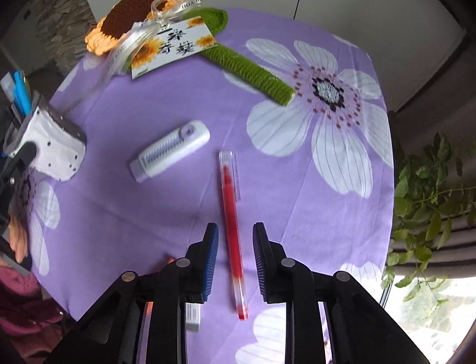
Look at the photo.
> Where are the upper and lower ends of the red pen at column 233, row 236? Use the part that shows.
column 226, row 151 and column 242, row 320
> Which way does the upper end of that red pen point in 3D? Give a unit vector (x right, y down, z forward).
x=-0.10, y=-0.96, z=0.26
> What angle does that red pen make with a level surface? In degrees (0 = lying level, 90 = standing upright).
0 deg
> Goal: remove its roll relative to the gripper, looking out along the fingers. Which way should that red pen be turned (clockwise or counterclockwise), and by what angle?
turn it CW by 6 deg
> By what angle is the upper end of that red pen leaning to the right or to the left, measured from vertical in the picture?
left by 5 deg
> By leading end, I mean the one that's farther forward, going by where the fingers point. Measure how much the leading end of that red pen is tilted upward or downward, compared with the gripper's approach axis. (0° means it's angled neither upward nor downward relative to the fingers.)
up by 59 deg
